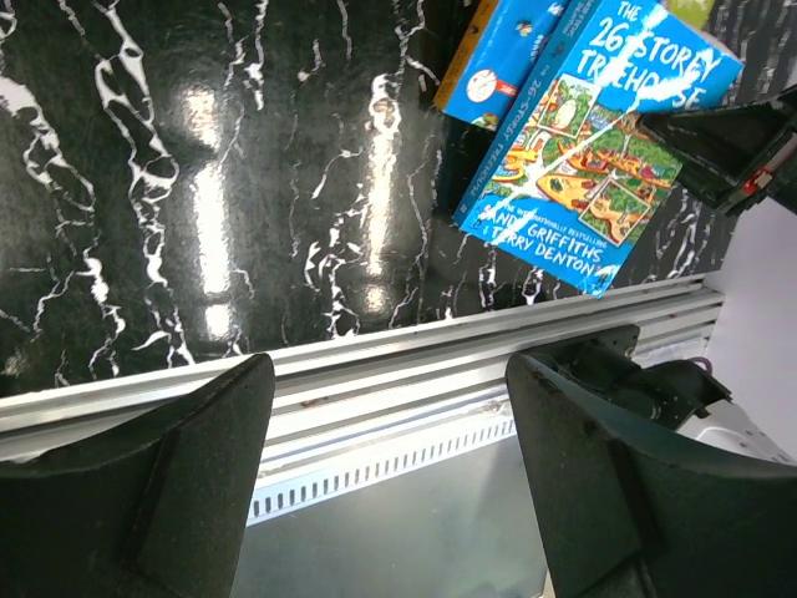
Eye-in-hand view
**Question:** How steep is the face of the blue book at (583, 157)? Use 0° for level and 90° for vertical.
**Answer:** 24 deg

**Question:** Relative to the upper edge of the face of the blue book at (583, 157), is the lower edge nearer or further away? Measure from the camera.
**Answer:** further away

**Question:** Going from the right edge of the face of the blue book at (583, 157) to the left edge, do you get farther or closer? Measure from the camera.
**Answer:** closer

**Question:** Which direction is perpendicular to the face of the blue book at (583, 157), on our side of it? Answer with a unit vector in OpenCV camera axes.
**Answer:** (0.11, 0.51, -0.86)

